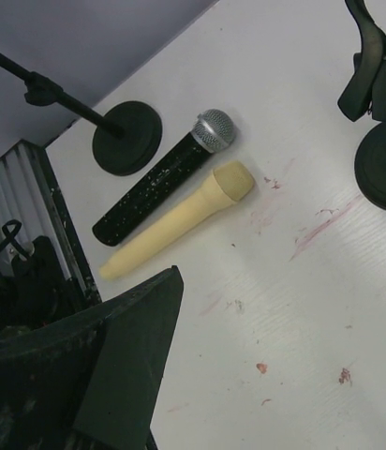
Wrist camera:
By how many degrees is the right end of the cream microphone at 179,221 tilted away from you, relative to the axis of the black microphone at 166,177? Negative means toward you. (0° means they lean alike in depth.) -6
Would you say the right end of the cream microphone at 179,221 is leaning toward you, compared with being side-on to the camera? yes
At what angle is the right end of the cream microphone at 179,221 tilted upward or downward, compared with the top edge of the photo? 36° up
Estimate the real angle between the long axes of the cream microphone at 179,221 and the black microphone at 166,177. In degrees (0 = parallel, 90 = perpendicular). 9°
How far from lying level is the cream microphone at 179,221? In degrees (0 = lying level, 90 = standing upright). 5°
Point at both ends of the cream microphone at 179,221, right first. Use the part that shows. 248,170 and 102,277
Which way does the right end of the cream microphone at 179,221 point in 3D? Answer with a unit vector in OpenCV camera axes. (0.72, -0.53, -0.45)
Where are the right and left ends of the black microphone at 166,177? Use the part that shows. 229,118 and 100,241
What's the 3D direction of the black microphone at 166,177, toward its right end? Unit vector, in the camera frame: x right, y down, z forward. (0.68, -0.64, -0.35)
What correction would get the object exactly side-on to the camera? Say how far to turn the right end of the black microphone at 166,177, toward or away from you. turn it 19° away from me
